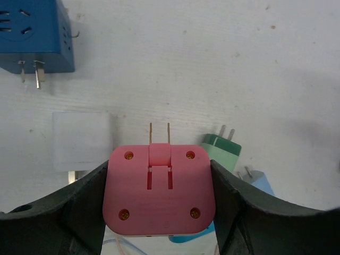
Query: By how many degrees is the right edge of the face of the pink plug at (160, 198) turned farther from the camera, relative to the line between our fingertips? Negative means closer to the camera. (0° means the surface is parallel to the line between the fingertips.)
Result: 2
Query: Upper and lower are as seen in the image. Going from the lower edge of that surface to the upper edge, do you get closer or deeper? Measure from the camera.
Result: deeper
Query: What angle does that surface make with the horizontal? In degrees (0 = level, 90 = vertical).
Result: 30°
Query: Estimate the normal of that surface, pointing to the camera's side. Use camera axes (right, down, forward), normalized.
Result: [0.03, -0.49, -0.87]
